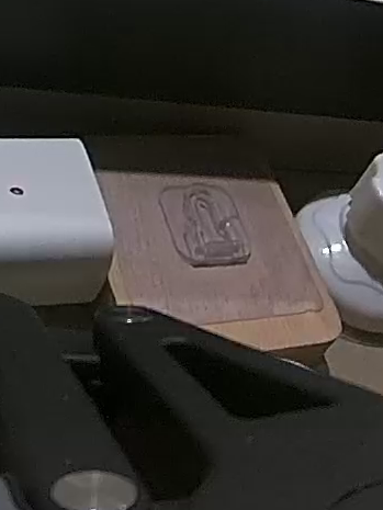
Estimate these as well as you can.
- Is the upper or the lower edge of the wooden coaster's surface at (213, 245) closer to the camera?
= lower
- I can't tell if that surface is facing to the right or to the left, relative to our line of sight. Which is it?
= right
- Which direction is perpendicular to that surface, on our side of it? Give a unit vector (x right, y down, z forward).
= [0.36, -0.60, -0.71]
